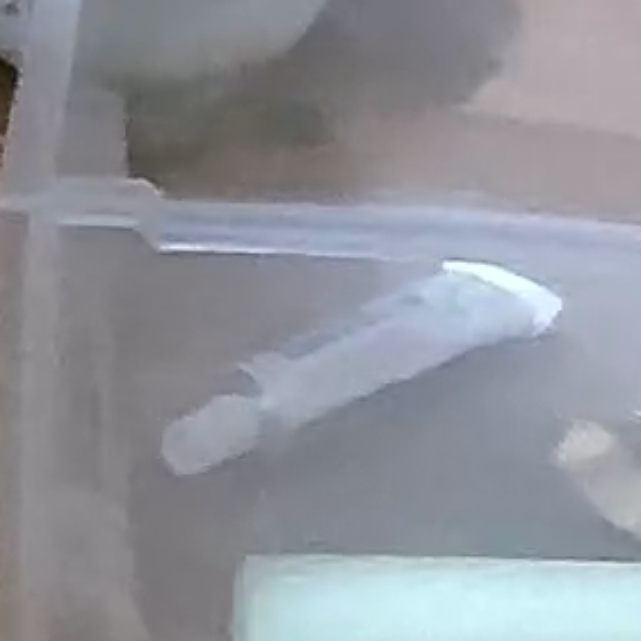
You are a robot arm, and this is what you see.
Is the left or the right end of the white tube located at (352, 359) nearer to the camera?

right

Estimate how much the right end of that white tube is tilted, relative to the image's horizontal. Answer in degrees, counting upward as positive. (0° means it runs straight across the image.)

26

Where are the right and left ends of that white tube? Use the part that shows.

(548, 269) and (160, 456)

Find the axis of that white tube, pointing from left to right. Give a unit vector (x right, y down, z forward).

(0.88, -0.44, -0.18)

